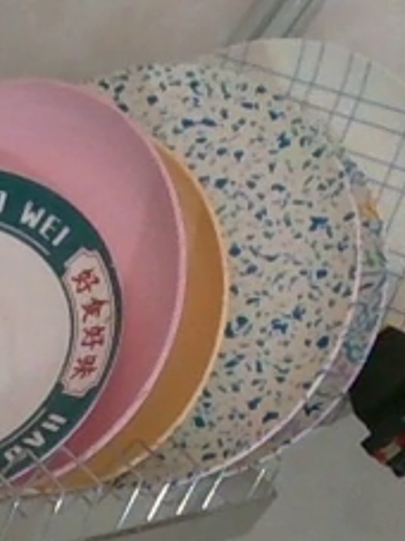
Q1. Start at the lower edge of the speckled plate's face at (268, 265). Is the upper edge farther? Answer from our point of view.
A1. yes

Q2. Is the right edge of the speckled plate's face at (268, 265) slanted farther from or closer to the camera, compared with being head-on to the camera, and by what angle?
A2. 14 deg closer

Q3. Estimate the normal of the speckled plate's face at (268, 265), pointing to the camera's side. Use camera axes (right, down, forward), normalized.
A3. x=-0.29, y=-0.34, z=-0.90

